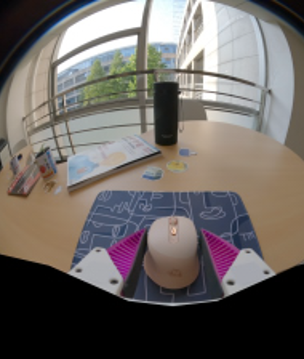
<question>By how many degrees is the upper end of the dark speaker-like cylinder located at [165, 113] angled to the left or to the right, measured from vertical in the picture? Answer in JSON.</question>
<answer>{"direction": "left", "degrees": 2}</answer>
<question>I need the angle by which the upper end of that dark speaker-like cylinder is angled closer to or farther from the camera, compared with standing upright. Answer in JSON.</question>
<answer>{"direction": "farther", "degrees": 1}</answer>
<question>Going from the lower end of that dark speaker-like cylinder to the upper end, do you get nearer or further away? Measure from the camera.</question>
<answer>nearer</answer>
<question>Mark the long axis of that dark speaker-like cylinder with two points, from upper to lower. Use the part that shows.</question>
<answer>[165, 82] and [166, 145]</answer>
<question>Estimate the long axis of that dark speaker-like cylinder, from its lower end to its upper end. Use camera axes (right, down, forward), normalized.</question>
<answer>[-0.10, -0.80, -0.59]</answer>
